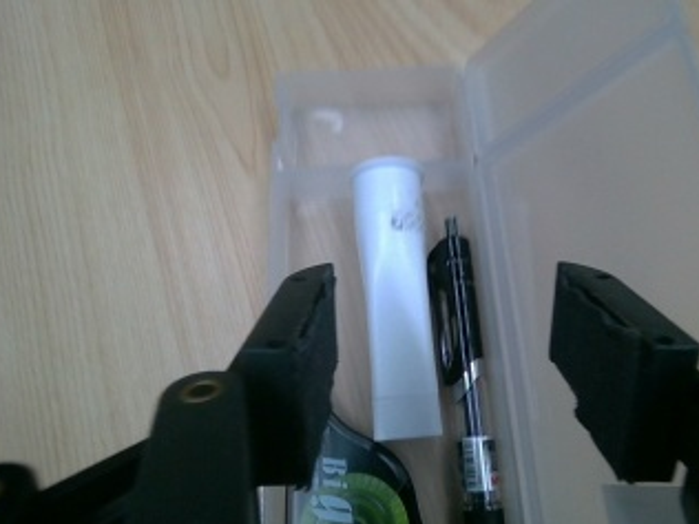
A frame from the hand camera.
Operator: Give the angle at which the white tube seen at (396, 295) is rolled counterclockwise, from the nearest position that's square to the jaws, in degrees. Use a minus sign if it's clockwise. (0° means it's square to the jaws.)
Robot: 7
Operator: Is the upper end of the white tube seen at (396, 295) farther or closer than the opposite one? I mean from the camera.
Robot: farther
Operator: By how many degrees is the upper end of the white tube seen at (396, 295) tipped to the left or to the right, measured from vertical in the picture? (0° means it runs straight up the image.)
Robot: 5° left
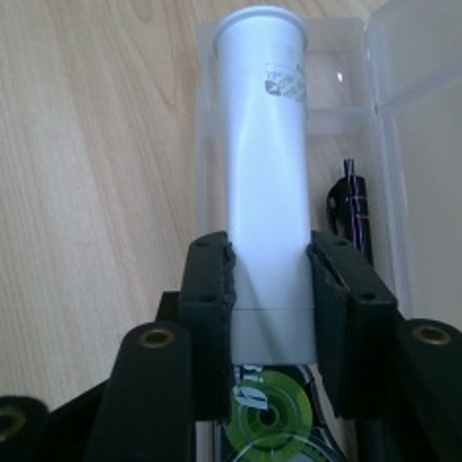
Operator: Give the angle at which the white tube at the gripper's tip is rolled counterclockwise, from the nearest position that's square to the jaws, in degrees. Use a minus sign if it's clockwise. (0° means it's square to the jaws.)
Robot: 4
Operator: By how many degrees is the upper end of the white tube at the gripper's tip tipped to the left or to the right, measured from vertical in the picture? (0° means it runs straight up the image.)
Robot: 3° left
